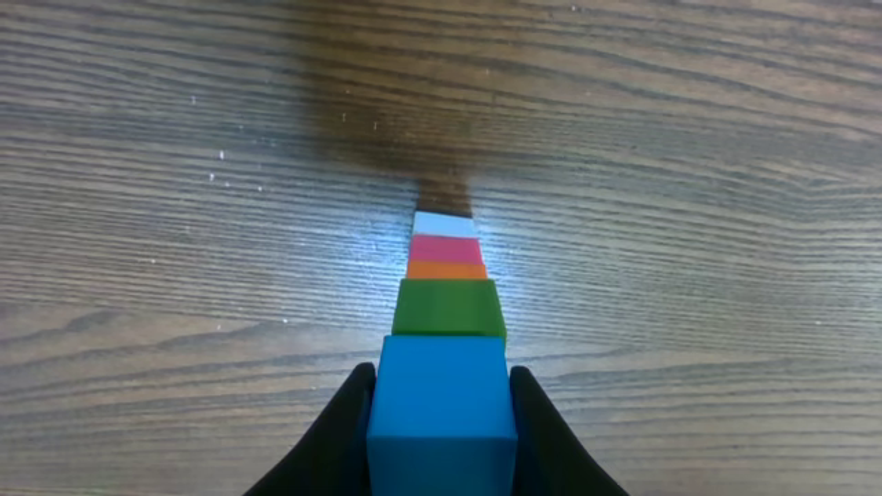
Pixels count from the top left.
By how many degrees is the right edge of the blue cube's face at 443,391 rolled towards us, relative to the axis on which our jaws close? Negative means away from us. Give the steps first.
Normal (right, down, forward): (0.02, -0.85, -0.52)
Line between the fingertips: (1.00, 0.02, 0.00)
Result: 0
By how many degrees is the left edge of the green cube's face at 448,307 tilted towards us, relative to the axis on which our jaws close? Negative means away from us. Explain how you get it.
Normal (right, down, forward): (-0.01, -0.86, -0.52)
Line between the fingertips: (1.00, 0.02, 0.00)
Result: -1
